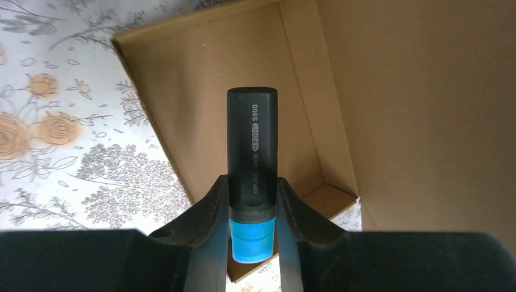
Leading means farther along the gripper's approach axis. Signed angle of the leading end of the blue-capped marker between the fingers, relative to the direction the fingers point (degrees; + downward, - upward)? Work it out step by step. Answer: Ends: upper [254, 87]; lower [252, 263]
Axis, lower to upper (right, down, forward): [0.01, -0.98, -0.18]
Fingers: [0.00, -0.76, 0.65]
Result: -51
